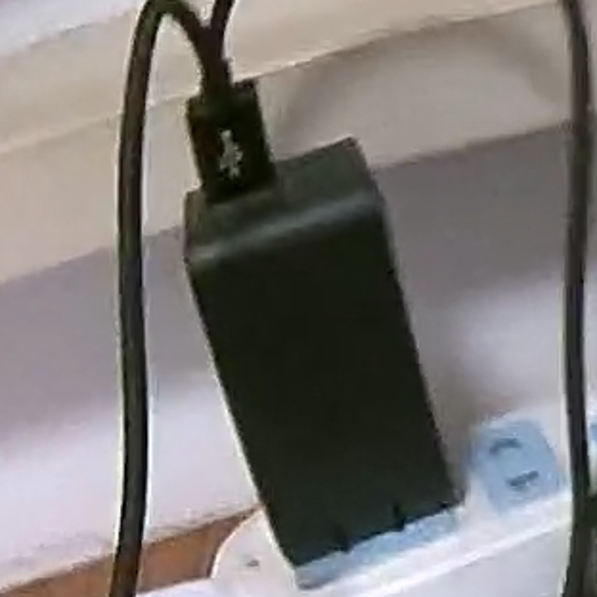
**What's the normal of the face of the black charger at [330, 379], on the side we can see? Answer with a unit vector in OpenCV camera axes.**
(0.11, 0.33, -0.94)

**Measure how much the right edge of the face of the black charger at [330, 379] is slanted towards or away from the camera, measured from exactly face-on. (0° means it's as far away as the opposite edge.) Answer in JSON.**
{"direction": "away", "degrees": 9}

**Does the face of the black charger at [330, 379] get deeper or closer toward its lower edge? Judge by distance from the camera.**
Deeper.

